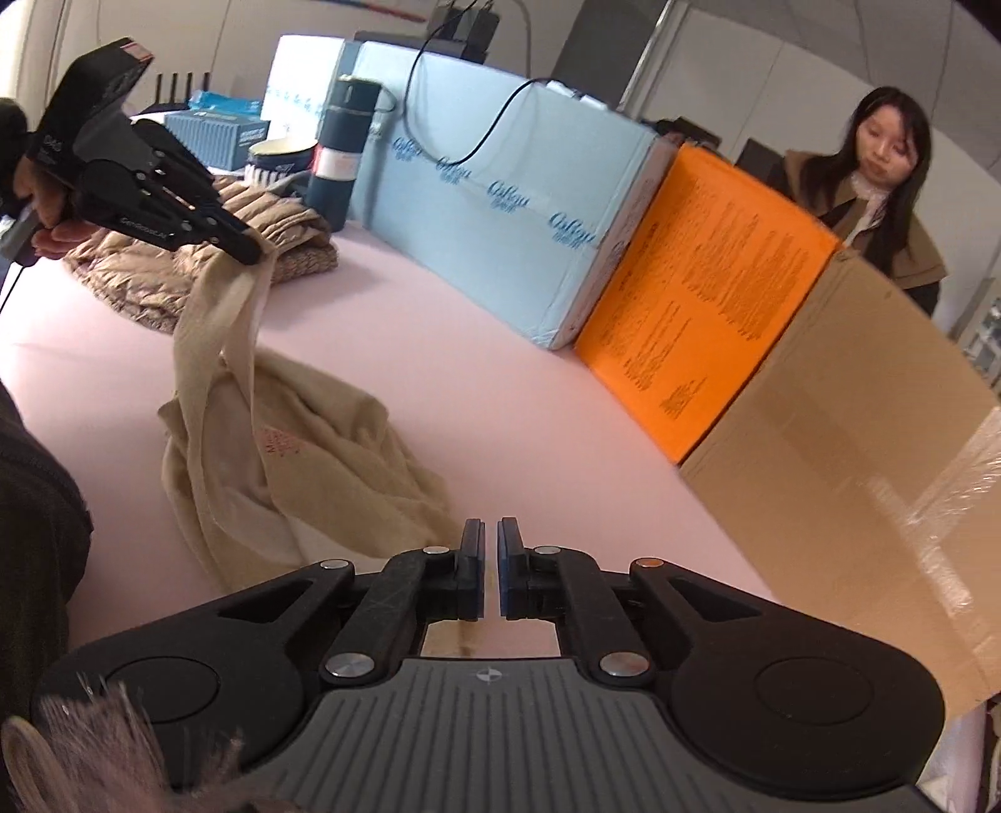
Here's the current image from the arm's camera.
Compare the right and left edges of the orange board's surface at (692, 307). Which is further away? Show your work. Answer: Normal (right, down, forward): [-0.79, 0.09, -0.61]
Result: The left edge.
